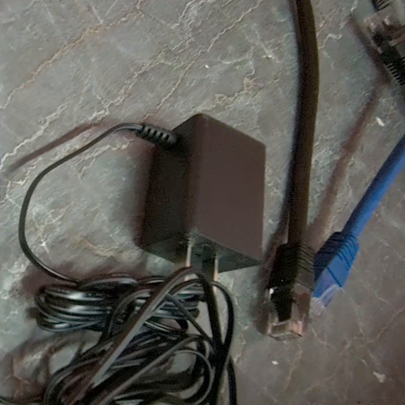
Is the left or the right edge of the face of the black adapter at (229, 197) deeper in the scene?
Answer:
Right.
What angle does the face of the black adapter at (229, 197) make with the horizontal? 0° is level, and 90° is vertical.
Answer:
1°.
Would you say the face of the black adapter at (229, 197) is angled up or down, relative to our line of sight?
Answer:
Up.
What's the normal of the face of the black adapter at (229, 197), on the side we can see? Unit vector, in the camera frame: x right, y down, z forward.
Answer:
[0.69, -0.31, -0.65]
